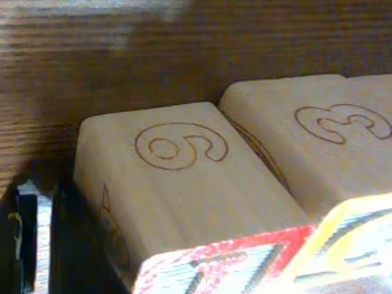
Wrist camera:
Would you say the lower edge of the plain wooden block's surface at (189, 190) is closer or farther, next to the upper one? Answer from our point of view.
Closer.

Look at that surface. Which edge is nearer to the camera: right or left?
Left.

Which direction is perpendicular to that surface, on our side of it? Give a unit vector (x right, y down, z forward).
(0.24, -0.68, -0.69)

